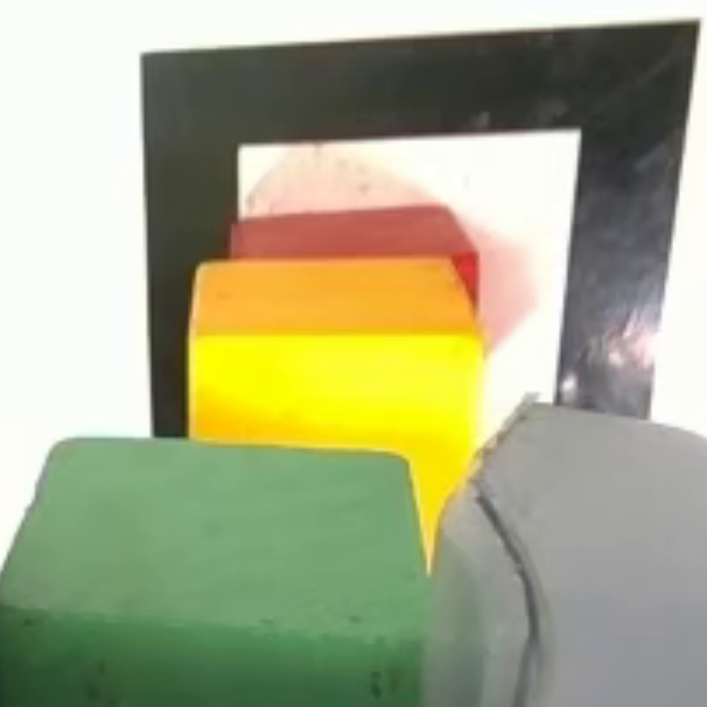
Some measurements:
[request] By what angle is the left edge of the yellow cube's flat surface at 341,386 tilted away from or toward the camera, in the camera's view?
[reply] toward the camera by 2 degrees
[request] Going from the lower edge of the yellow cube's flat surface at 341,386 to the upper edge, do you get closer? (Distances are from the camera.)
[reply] yes
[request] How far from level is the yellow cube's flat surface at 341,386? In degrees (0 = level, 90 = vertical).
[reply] 3 degrees
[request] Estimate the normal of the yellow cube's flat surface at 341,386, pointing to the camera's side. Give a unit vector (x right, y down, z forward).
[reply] x=0.03, y=0.28, z=-0.96
